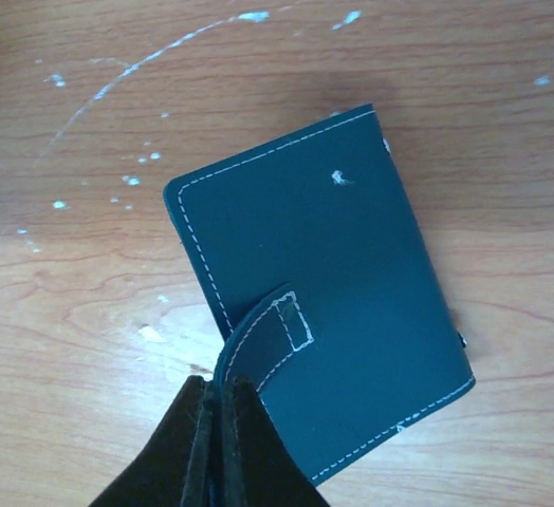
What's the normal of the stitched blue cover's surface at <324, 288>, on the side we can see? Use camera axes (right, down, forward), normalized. [0.43, -0.01, -0.90]
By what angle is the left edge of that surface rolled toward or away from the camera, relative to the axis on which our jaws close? 18° toward.
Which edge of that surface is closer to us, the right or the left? Left.
